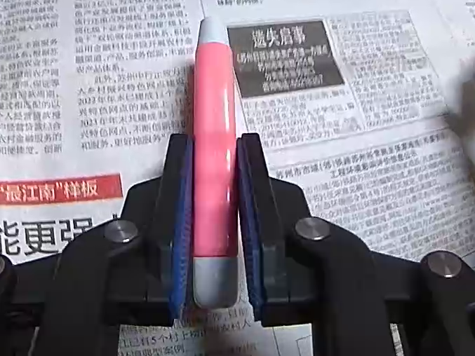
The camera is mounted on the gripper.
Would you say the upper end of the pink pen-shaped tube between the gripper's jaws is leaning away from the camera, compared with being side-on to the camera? yes
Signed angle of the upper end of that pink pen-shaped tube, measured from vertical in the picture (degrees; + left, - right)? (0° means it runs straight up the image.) 1
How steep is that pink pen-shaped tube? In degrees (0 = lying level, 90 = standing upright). 2°
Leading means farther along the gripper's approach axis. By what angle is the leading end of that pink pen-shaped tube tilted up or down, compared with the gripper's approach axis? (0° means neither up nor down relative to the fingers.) up by 44°
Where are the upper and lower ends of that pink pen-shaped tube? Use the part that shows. [212, 17] and [218, 310]
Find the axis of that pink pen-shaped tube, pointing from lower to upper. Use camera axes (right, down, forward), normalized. [-0.04, -0.98, 0.20]
